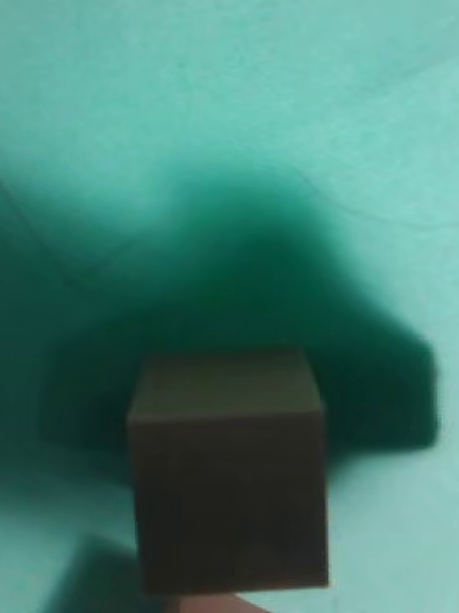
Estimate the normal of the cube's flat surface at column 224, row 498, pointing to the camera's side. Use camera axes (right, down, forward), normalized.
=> x=-0.01, y=0.22, z=-0.98
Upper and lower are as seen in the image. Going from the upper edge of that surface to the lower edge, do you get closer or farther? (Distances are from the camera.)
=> farther
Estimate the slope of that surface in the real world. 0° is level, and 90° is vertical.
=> 2 deg
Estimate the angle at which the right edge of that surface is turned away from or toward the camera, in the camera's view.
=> 1 deg toward the camera
